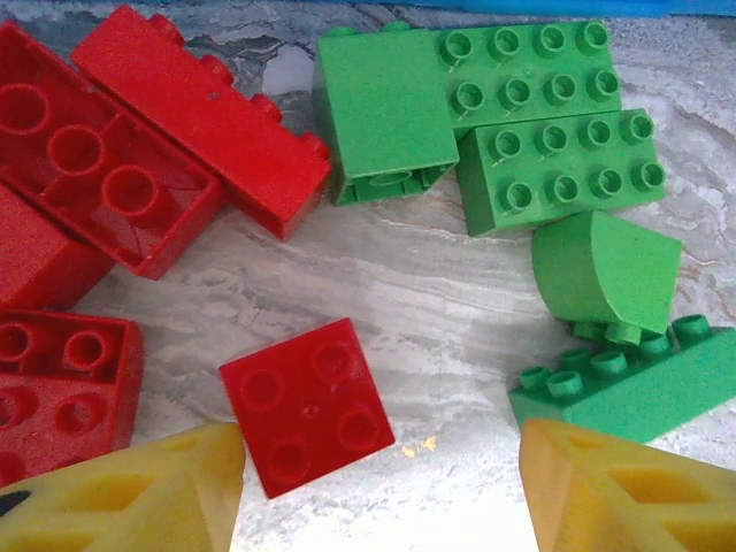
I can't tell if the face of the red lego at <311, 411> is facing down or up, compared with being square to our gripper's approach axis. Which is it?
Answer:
up
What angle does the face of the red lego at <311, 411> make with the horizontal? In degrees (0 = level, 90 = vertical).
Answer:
5 degrees
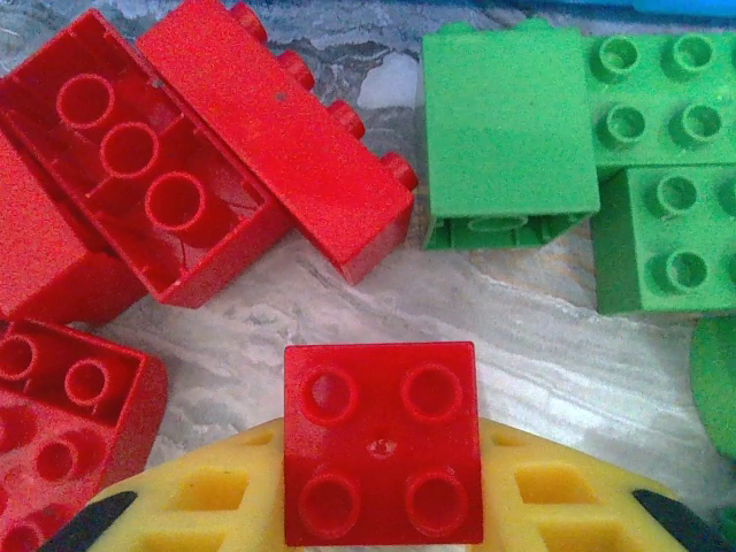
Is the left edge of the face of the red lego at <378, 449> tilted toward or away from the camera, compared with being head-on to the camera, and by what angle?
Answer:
1 degree away
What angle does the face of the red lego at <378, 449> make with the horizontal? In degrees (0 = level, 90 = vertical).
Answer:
3 degrees
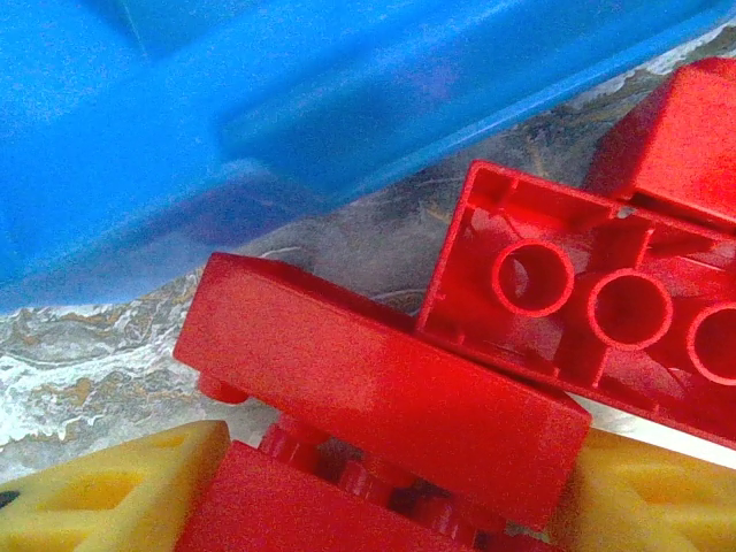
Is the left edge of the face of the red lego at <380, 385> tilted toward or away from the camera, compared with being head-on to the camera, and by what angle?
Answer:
7 degrees away
